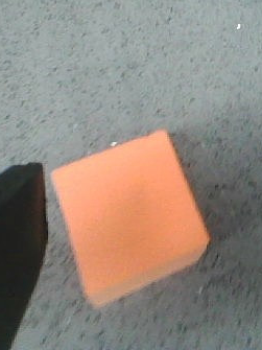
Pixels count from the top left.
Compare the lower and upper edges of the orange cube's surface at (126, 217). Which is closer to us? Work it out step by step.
Normal (right, down, forward): (-0.01, -0.30, -0.95)
Result: the lower edge

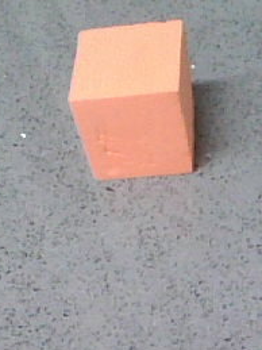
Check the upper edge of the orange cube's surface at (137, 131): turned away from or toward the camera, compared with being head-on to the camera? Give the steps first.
Normal (right, down, forward): (-0.05, 0.73, -0.68)
Result: toward the camera

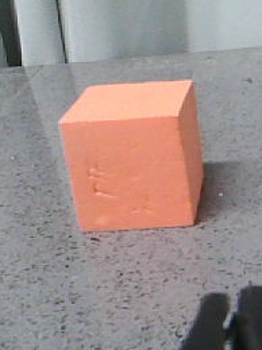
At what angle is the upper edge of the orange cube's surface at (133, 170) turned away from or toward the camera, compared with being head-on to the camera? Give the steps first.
Normal (right, down, forward): (-0.17, 0.43, -0.89)
Result: toward the camera by 26 degrees

